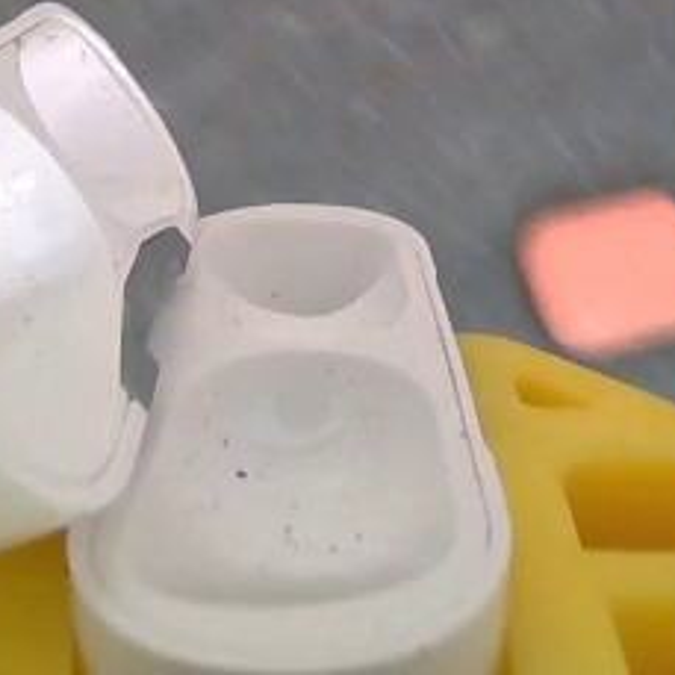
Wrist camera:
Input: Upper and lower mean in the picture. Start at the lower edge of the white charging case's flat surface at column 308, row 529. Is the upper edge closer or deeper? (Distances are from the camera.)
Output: deeper
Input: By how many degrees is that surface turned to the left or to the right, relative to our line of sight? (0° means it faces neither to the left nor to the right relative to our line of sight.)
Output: 5° left
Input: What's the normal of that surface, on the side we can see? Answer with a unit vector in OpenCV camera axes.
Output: [-0.06, -0.75, -0.66]
